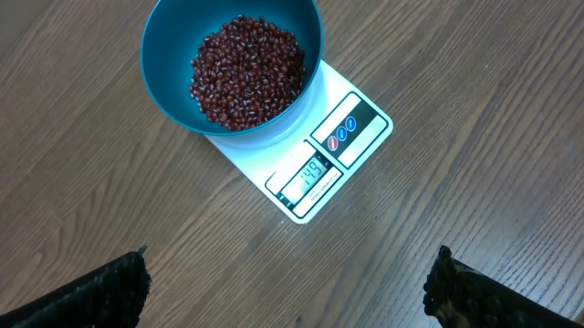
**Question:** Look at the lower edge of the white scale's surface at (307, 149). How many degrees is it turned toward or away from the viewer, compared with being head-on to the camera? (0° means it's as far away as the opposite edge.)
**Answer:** toward by 7°

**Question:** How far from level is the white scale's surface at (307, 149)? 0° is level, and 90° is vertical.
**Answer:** 6°

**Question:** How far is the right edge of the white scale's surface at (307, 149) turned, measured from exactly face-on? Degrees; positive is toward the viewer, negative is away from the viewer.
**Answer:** 1

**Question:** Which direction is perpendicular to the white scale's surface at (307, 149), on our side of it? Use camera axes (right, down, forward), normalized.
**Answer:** (-0.07, -0.08, -0.99)

